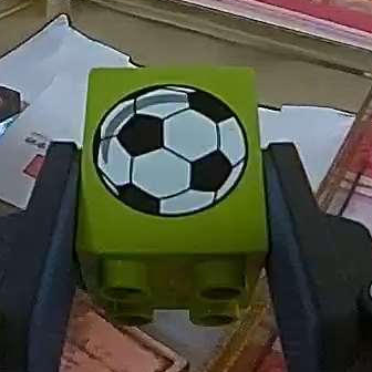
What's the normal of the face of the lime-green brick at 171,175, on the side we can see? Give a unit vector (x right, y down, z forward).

[0.00, -0.46, -0.89]

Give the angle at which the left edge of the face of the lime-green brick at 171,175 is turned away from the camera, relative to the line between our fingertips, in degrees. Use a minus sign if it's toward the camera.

1

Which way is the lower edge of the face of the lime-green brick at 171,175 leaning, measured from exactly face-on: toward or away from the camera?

toward the camera

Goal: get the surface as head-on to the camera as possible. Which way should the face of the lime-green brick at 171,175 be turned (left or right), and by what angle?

turn it right by 1 degree

